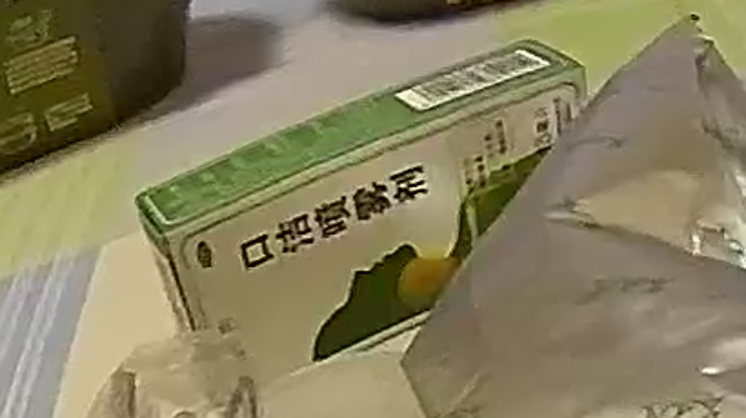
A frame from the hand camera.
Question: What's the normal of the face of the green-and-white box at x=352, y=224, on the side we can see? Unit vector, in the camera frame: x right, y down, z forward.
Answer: [0.39, 0.31, -0.87]

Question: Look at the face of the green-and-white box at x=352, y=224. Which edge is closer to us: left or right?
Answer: the left edge

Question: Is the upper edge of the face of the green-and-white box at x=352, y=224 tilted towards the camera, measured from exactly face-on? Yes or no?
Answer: yes

